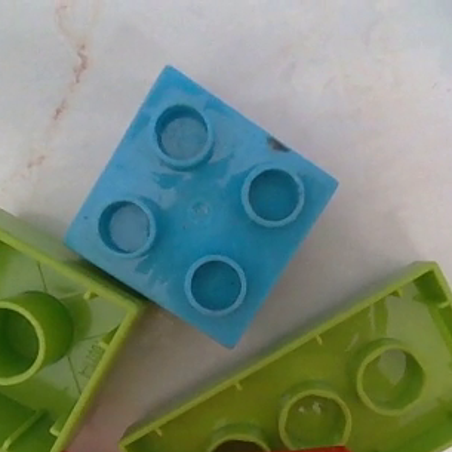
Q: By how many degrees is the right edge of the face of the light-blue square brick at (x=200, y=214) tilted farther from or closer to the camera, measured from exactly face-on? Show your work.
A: Normal (right, down, forward): [-0.01, -0.03, -1.00]
Result: 3° closer.
